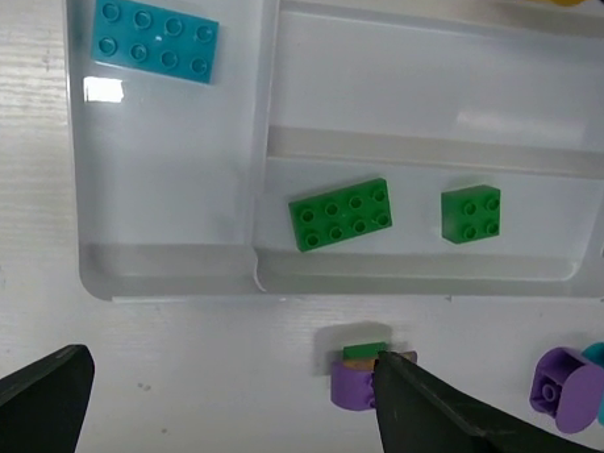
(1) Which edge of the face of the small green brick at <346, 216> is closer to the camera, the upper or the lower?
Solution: The upper edge.
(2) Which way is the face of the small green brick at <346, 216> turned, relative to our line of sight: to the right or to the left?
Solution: To the right.
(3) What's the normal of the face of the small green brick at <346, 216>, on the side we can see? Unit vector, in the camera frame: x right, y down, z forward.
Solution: [0.28, 0.19, -0.94]
